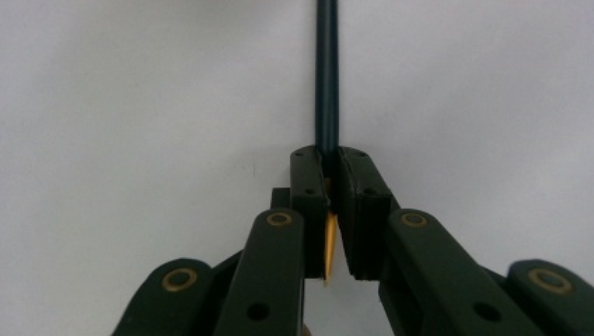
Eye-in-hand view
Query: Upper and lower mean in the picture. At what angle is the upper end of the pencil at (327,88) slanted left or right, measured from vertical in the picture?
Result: 1° right
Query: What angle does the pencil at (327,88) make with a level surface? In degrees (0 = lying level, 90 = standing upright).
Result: 0°
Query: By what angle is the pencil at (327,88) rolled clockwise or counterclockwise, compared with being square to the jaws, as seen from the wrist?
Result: 0°
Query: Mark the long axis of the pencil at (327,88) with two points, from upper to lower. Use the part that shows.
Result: (328,0) and (326,167)
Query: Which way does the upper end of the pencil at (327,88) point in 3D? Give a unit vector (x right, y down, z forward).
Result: [0.00, -0.99, -0.14]
